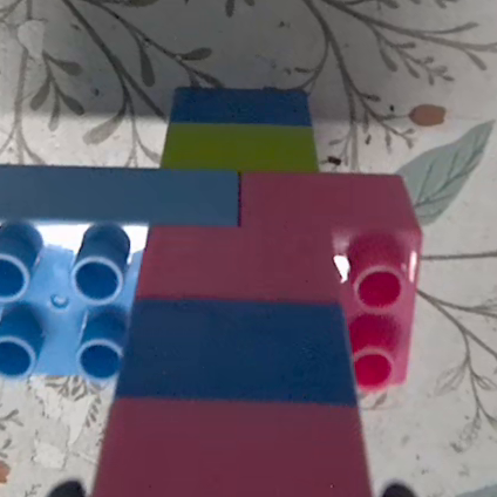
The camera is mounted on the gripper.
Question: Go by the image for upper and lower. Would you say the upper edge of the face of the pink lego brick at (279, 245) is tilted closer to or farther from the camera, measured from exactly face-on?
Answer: farther

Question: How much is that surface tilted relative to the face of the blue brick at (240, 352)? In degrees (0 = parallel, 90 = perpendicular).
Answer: 1°

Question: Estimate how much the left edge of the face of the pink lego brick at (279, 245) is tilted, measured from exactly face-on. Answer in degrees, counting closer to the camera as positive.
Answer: 6

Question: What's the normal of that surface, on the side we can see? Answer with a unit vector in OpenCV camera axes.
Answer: (0.04, -0.83, -0.55)

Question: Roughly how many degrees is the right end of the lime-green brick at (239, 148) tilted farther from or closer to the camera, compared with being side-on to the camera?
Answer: 2° closer

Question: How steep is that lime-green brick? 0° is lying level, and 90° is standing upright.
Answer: 2°

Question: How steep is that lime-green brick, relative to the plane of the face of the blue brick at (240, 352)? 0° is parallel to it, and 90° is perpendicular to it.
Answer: 2°

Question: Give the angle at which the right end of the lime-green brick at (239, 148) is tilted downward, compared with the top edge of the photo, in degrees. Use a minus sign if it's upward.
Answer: 1

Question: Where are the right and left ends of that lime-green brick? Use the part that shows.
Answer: (317, 149) and (161, 146)

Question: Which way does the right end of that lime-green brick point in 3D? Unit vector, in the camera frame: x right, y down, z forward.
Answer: (1.00, 0.02, -0.03)

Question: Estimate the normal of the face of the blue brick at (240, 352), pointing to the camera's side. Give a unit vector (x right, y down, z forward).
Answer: (0.04, -0.84, -0.54)

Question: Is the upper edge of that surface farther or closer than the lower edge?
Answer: farther

